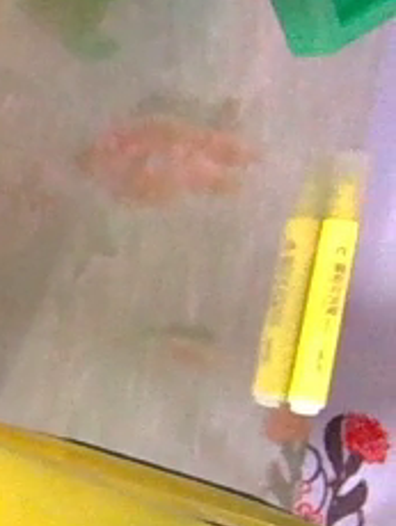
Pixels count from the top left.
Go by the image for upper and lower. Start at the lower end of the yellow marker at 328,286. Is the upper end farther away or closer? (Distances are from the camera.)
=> Farther away
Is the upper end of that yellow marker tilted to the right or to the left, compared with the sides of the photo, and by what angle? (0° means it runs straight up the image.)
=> Right by 11°
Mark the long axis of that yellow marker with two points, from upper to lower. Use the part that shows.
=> 354,154 and 303,415
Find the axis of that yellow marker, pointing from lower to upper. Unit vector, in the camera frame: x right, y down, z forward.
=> [0.17, -0.96, 0.24]
